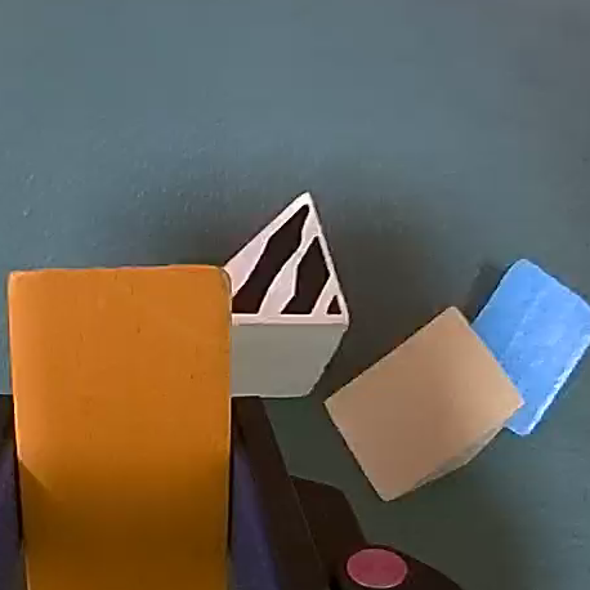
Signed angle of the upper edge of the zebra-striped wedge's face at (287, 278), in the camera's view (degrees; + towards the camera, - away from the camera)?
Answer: -42
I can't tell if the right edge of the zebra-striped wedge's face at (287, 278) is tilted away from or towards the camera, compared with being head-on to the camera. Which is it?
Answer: away
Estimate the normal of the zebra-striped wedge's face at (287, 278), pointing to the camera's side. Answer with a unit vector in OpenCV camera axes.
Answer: (0.25, -0.63, -0.73)
